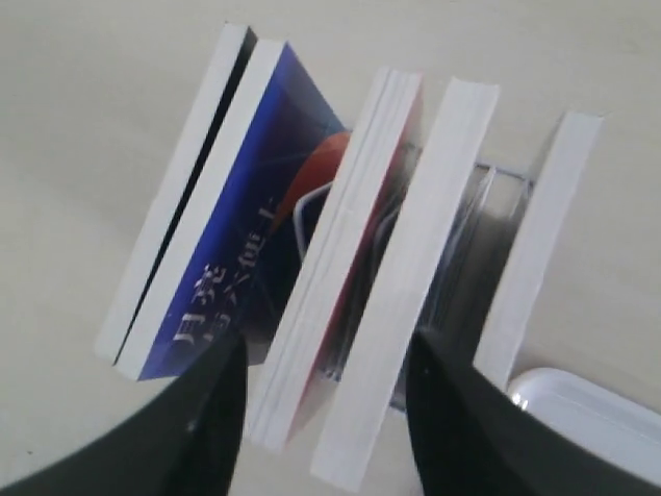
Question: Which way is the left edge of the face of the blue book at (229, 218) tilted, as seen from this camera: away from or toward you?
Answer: toward me

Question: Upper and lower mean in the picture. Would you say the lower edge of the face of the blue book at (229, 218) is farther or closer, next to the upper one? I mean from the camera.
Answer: farther

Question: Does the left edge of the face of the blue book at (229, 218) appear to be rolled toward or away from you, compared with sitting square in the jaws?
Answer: toward me

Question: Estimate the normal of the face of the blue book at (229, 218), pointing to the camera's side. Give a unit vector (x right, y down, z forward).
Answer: [0.89, 0.33, -0.31]

